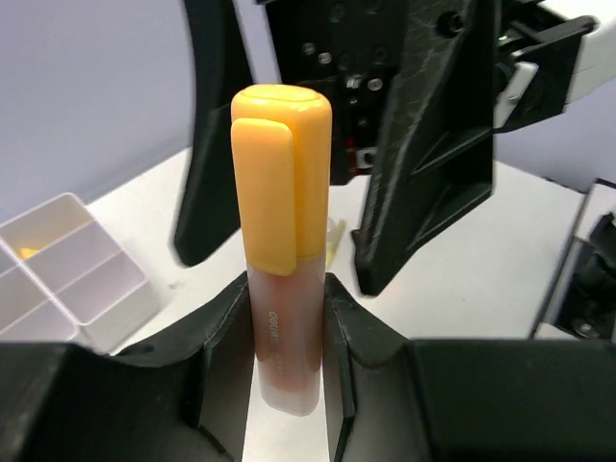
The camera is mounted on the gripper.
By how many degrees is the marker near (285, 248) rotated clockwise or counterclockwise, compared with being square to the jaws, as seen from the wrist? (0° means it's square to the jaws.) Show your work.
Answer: Ends: upper (280, 84); lower (290, 416)
Axis, lower to upper (right, down, forward): [0.01, -0.82, -0.58]
Fingers: [0.00, -0.76, 0.65]
Result: 0°
